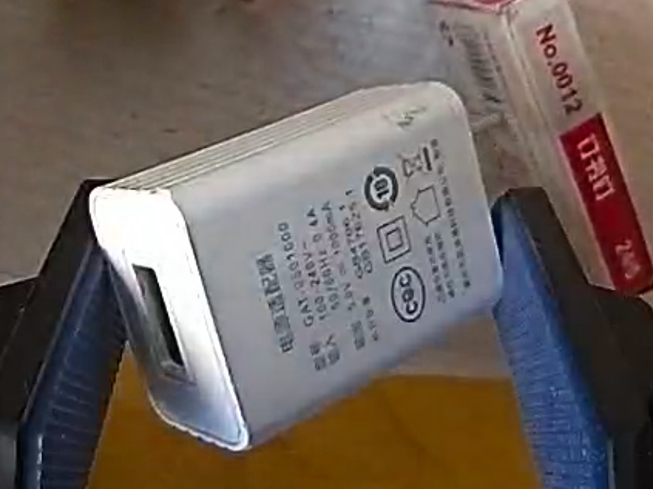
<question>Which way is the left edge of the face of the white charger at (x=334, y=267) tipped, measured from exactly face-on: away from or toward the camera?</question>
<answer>toward</answer>
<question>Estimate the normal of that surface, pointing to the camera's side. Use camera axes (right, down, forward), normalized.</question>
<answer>(0.59, 0.04, -0.81)</answer>
